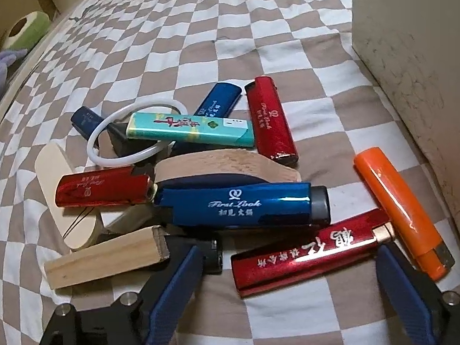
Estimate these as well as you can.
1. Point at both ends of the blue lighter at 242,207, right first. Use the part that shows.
329,202 and 154,209
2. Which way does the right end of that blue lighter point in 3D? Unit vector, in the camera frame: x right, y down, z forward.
(0.97, -0.06, -0.24)
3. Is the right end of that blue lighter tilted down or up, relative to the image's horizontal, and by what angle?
Up by 2 degrees.
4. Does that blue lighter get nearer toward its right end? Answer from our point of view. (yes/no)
Yes.
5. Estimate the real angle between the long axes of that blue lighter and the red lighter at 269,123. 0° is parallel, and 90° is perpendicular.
79 degrees.
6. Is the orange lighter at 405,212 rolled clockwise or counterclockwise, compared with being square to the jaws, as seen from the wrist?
Counterclockwise.
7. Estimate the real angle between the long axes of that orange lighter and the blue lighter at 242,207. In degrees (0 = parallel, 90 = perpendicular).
70 degrees.
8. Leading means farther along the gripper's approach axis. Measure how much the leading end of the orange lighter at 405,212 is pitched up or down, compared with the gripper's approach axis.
Up by 41 degrees.
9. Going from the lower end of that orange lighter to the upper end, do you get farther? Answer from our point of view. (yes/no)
Yes.
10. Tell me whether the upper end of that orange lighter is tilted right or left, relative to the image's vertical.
Left.
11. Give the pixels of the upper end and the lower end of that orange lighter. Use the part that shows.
363,150 and 442,277
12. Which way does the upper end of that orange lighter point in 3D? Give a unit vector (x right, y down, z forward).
(-0.26, -0.76, 0.60)
